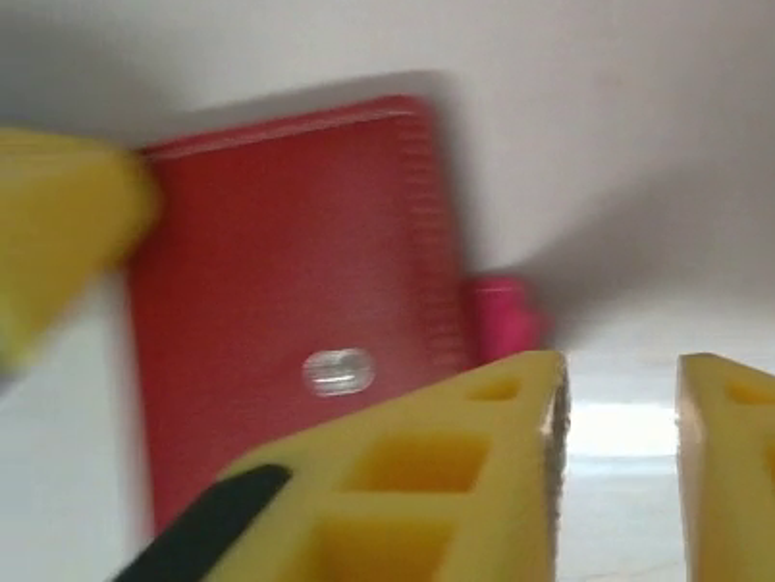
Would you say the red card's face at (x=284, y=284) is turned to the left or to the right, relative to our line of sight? Left
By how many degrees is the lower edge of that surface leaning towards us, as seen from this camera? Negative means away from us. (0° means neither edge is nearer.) -13
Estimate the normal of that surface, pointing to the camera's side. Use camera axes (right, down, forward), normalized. [-0.43, 0.20, -0.88]
